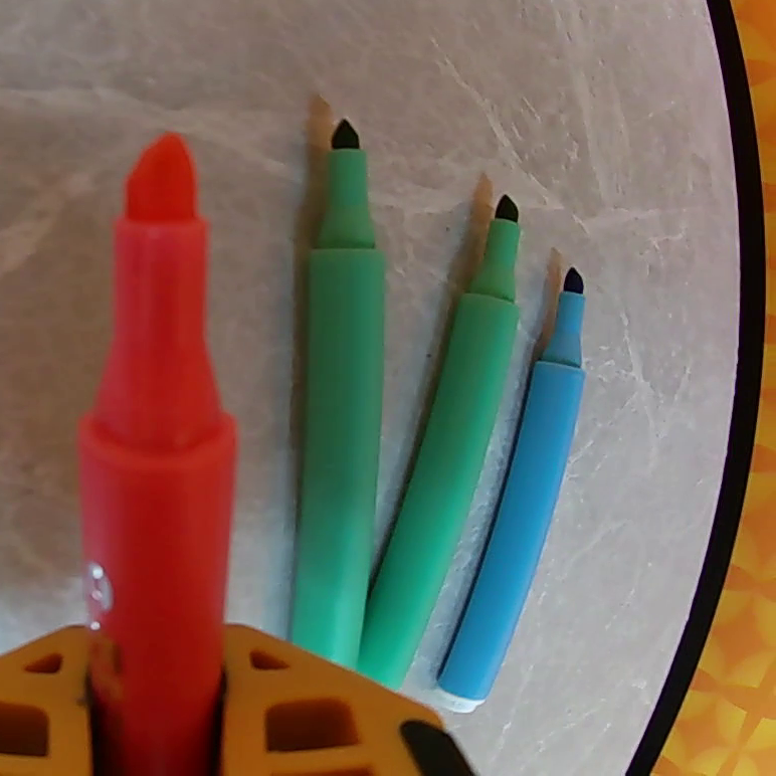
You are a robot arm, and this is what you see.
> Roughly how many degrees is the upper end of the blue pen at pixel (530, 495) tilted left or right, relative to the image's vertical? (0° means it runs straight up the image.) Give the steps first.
Ends: upper (576, 269); lower (450, 709)
Result: 16° right
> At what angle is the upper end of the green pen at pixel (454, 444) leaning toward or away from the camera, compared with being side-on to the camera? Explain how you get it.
Ends: upper (509, 197); lower (366, 680)
Axis, lower to upper (right, down, forward): [0.27, -0.96, 0.08]
Result: 2° away
